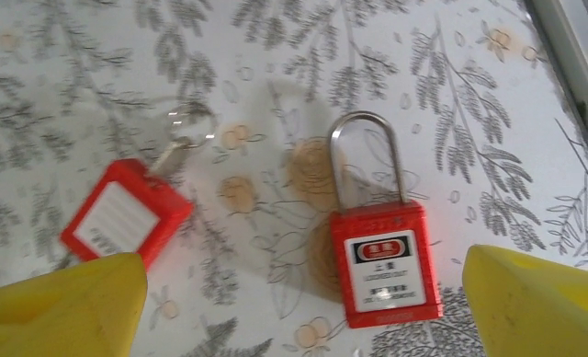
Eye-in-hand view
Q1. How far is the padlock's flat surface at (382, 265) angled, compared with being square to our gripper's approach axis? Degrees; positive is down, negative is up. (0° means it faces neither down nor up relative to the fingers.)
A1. -27

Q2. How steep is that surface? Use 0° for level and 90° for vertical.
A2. 1°

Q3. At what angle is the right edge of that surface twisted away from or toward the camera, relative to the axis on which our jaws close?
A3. toward by 5°

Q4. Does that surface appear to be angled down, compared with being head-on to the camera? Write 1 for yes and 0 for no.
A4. 1

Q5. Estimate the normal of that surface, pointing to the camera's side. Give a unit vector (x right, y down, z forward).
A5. (-0.11, 0.10, -0.99)

